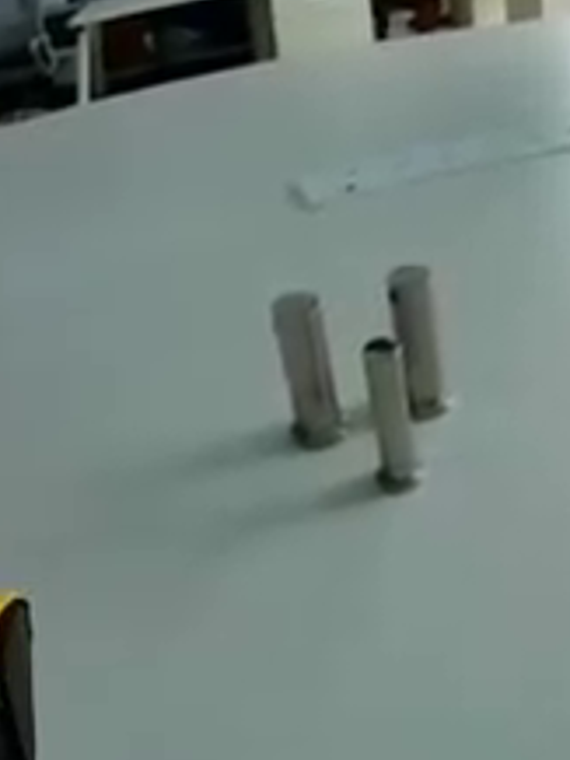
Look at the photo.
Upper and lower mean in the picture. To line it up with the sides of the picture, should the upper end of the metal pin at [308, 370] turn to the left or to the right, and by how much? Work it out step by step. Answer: Ends: upper [292, 293]; lower [324, 447]
Result: Turn it 12 deg to the right.
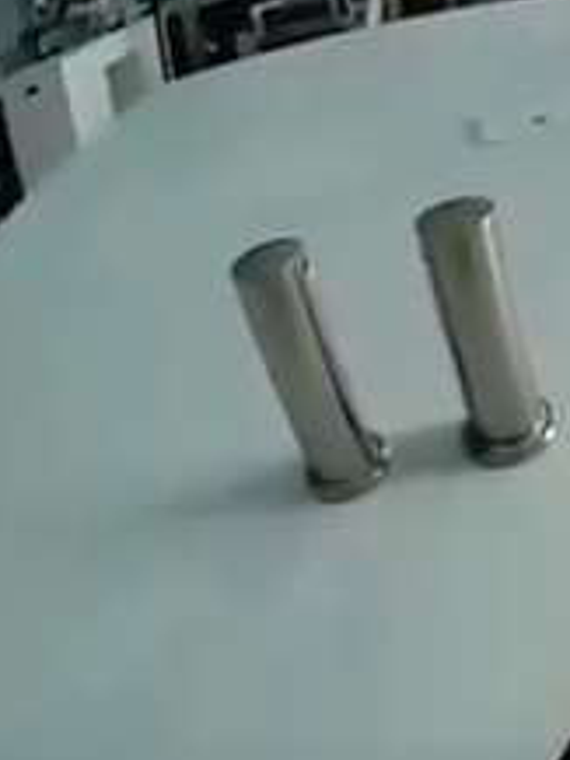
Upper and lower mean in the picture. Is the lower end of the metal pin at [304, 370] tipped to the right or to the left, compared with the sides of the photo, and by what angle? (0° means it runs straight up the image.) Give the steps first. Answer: Ends: lower [357, 494]; upper [261, 243]
Result: 21 deg to the right.
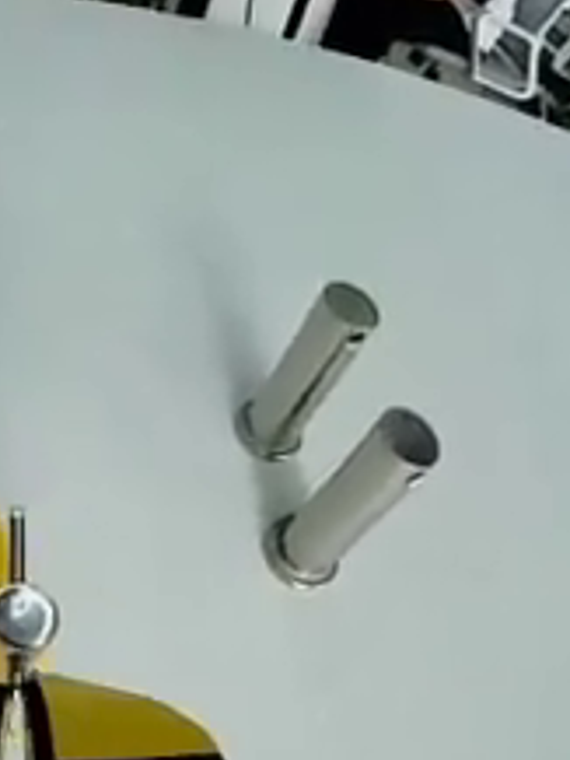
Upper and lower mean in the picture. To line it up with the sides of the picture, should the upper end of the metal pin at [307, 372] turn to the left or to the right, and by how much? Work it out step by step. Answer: Ends: upper [361, 289]; lower [251, 452]
Result: Turn it 34 deg to the left.
